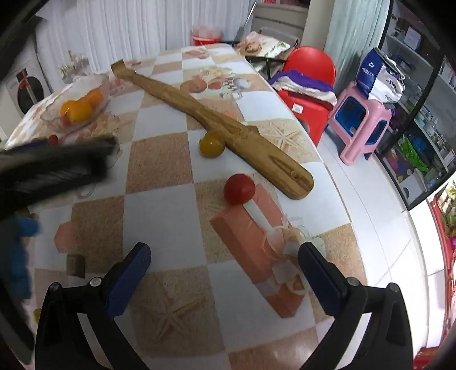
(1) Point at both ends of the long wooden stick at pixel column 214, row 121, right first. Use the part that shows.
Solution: column 309, row 192 and column 110, row 67
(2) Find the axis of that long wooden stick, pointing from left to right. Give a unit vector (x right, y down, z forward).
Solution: (0.70, 0.62, -0.35)
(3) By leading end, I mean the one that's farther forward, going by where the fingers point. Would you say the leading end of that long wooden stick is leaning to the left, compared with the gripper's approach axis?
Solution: Yep
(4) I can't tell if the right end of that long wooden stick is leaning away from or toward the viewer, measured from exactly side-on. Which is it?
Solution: Toward the viewer
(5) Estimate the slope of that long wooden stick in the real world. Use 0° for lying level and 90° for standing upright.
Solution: 0°
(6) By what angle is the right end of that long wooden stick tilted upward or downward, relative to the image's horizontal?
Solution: Downward by 32°
